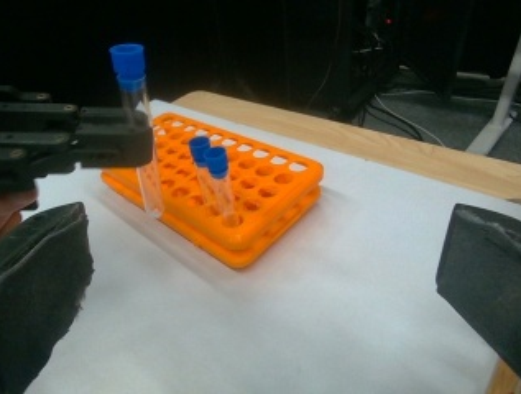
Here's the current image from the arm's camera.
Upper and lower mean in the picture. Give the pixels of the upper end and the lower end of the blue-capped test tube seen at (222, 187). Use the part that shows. (213, 147) and (231, 226)
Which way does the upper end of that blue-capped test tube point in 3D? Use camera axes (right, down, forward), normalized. [-0.09, -0.72, -0.69]
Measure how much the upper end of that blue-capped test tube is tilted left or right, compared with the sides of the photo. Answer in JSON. {"direction": "left", "degrees": 12}
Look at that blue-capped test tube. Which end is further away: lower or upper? lower
